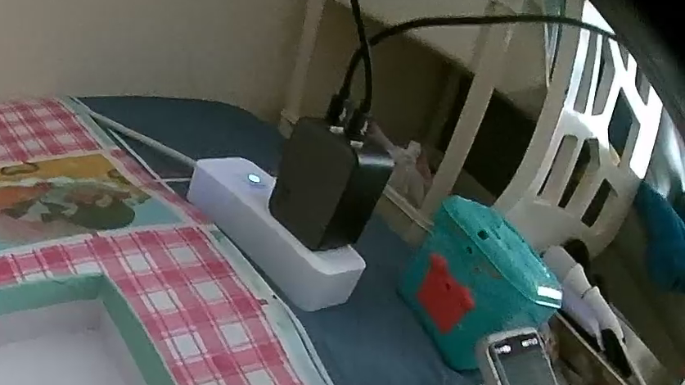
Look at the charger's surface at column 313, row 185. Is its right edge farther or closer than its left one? Closer.
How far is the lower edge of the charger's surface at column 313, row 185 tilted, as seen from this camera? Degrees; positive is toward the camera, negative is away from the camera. -7
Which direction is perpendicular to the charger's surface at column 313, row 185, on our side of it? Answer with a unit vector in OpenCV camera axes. (-0.54, 0.09, -0.84)
